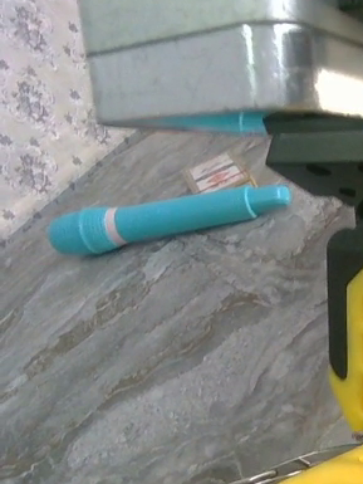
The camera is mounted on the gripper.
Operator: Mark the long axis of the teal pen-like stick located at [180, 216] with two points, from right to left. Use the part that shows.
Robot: [290, 194] and [50, 241]
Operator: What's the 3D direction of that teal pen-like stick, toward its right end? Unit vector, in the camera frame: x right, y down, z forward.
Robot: x=0.89, y=-0.20, z=-0.42
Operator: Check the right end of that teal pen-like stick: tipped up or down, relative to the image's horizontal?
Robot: up
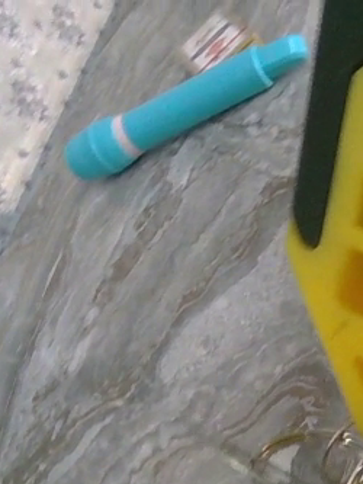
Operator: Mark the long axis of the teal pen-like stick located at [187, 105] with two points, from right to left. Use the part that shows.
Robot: [305, 43] and [70, 167]
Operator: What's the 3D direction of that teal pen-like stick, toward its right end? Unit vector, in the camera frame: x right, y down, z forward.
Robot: x=0.80, y=-0.35, z=-0.48
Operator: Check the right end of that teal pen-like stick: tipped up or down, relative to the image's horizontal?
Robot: up
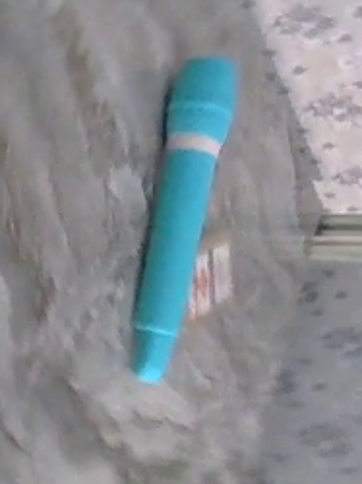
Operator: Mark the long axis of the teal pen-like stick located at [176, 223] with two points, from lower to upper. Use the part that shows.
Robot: [142, 381] and [211, 57]
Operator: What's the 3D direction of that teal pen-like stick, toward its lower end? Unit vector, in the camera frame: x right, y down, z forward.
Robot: x=-0.19, y=0.97, z=-0.15
